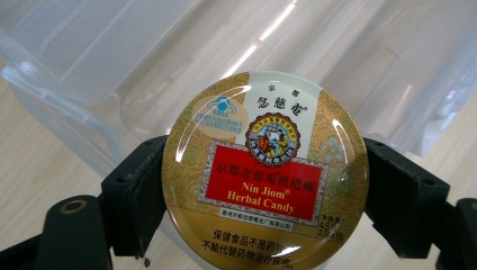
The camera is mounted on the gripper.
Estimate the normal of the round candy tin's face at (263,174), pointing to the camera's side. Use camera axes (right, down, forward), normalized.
(-0.01, -0.04, -1.00)
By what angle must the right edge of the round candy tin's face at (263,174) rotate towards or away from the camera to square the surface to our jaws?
turn it 1° away from the camera
